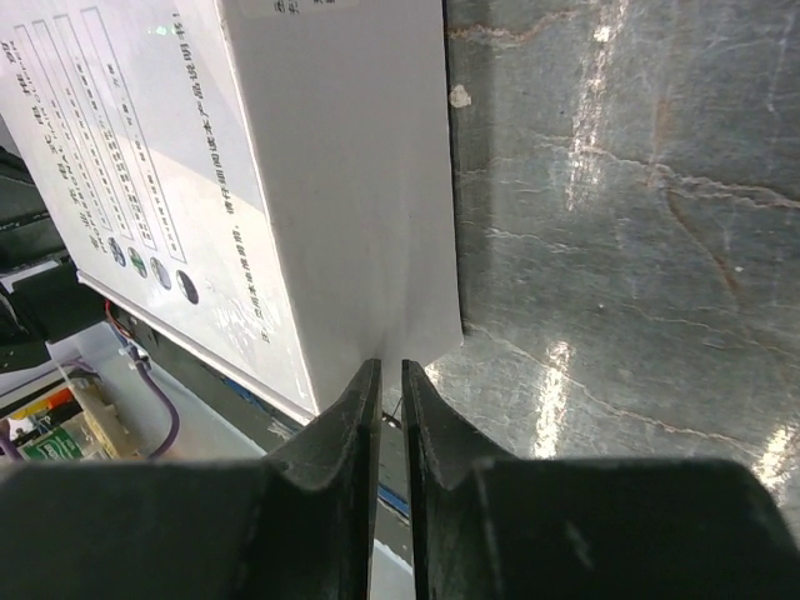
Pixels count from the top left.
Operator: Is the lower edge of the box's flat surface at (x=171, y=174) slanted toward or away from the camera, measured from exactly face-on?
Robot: Away
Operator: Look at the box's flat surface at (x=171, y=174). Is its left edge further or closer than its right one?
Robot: Further
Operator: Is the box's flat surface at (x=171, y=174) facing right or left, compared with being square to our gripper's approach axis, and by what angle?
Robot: Left by 41°
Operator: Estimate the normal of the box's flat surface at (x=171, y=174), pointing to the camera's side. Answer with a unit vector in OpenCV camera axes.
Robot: [-0.64, 0.44, -0.63]
